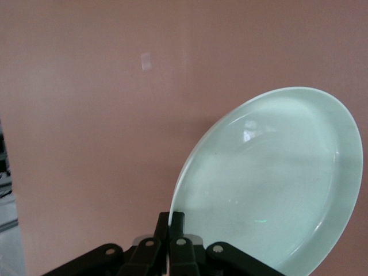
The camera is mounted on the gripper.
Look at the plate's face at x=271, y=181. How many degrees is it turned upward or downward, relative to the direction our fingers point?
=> down by 13 degrees
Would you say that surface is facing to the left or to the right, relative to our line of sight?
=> right
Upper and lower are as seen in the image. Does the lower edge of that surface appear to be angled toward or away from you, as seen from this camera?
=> away
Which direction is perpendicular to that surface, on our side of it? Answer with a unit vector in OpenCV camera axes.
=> x=0.24, y=0.28, z=-0.93
